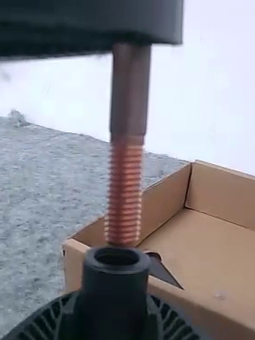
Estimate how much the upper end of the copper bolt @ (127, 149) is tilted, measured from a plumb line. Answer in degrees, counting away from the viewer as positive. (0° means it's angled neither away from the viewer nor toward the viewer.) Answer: 6
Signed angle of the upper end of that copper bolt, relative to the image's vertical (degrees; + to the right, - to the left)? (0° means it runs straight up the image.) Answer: 3
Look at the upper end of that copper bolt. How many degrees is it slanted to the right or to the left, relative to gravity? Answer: left by 1°
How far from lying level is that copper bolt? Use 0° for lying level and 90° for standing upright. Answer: 83°
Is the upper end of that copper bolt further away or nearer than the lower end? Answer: nearer
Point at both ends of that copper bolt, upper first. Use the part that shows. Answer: (132, 44) and (123, 245)
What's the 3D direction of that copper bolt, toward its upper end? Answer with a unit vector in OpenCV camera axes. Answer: (0.05, -0.97, -0.24)
